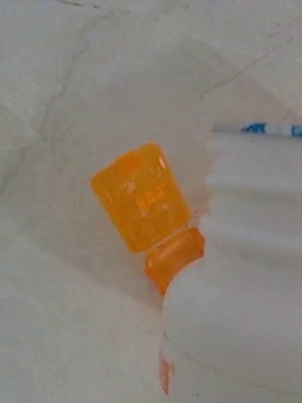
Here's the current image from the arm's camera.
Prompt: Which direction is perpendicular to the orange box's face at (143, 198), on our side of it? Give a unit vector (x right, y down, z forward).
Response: [0.42, 0.41, -0.81]

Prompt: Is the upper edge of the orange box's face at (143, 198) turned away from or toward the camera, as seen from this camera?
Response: toward the camera

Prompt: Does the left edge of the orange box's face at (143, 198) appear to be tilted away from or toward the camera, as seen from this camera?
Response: toward the camera

